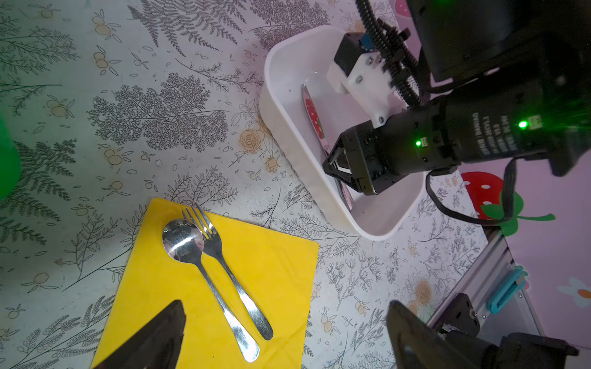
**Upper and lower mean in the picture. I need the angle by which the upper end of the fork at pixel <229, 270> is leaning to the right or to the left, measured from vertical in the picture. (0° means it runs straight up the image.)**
left by 30 deg

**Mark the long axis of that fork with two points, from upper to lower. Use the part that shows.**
<192, 205> and <269, 340>

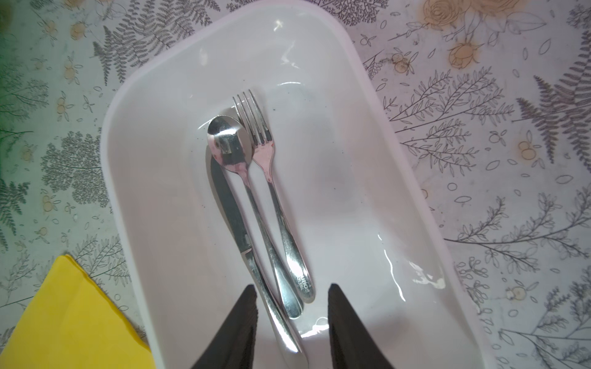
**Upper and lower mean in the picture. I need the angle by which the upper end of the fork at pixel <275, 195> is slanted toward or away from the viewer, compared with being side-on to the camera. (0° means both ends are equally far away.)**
away by 4 deg

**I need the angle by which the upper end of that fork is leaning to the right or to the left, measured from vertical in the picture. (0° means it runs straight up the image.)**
left by 16 deg

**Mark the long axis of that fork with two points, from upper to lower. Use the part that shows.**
<245, 90> and <306, 304>

